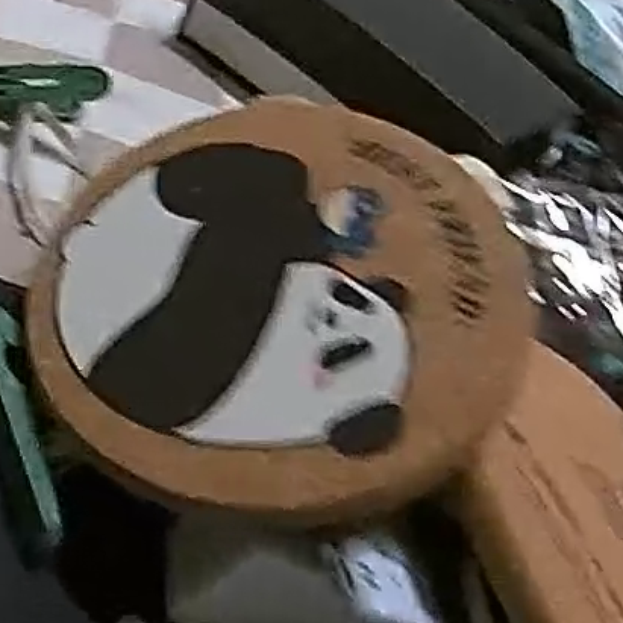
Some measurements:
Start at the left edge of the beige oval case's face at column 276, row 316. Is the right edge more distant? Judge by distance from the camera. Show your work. Normal (right, down, forward): (-0.10, -0.61, -0.79)
Result: no
